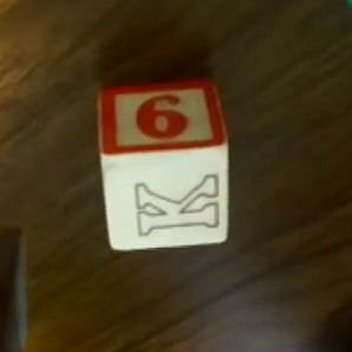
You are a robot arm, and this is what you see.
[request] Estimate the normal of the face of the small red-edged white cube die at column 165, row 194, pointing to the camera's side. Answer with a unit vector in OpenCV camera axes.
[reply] [0.10, 0.63, -0.77]
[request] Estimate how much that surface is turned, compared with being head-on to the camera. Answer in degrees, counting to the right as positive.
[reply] 7
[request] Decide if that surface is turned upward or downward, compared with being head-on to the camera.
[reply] down
